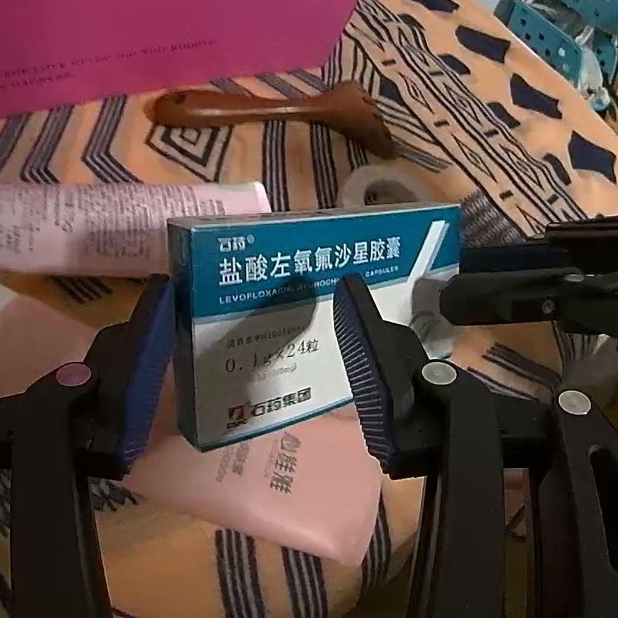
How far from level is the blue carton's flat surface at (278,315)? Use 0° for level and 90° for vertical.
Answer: 40 degrees
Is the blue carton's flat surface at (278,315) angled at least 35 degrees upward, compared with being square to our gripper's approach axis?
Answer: no
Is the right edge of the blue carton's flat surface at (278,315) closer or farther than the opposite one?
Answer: farther
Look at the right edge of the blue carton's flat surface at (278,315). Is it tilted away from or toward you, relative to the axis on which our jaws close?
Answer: away
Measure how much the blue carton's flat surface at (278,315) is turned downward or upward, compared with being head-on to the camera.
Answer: 17 degrees down
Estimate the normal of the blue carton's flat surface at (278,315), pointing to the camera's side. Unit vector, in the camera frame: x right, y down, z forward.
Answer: x=0.59, y=0.22, z=-0.77
